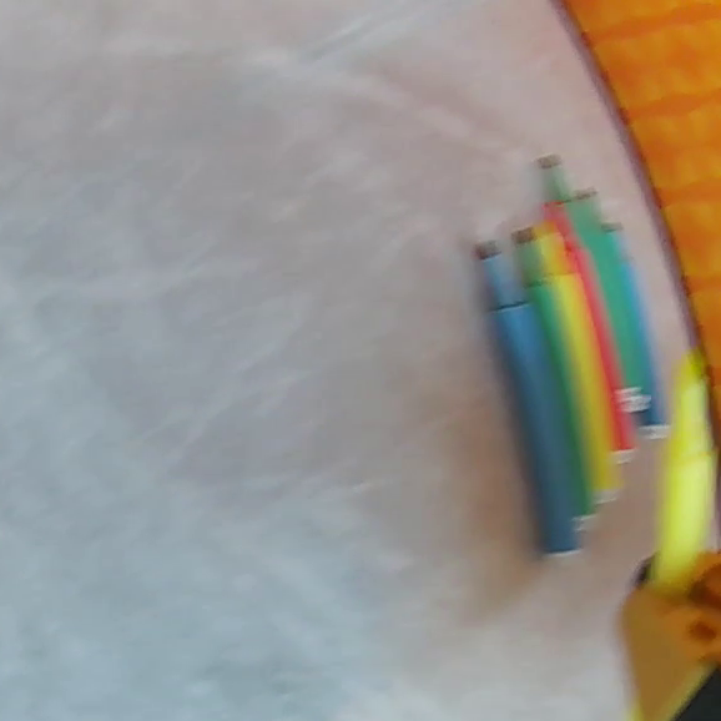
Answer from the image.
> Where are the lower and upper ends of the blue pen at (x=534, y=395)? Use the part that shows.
(x=561, y=552) and (x=491, y=242)
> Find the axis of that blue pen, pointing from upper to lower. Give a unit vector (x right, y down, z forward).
x=0.23, y=0.97, z=-0.04
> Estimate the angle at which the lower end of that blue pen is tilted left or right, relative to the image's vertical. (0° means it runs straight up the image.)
13 degrees right
